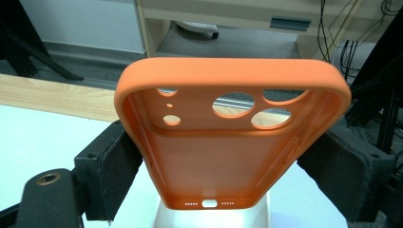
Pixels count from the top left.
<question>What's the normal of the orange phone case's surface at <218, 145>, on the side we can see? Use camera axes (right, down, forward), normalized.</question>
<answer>(0.00, 0.76, -0.65)</answer>
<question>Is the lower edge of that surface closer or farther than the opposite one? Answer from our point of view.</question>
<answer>Farther.</answer>
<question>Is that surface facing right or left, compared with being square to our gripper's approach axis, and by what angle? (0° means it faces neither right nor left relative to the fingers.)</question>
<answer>0 degrees.</answer>
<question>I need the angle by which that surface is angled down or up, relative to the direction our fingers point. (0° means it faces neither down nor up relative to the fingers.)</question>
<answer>Down by 31 degrees.</answer>
